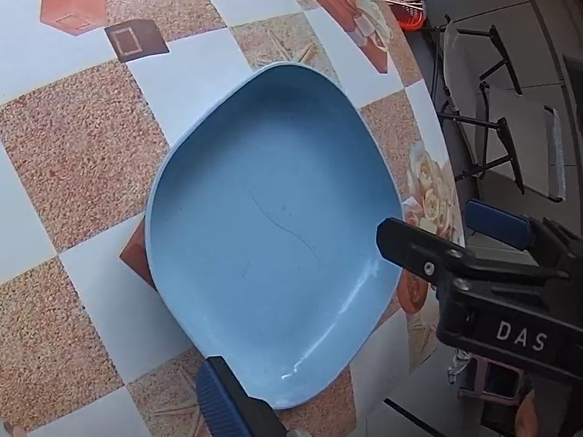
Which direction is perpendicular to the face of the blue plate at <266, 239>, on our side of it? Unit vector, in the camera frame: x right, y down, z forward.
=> (0.63, 0.00, -0.77)
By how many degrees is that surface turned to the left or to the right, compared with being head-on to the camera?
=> Right by 36°
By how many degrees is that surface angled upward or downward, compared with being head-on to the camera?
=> Down by 3°
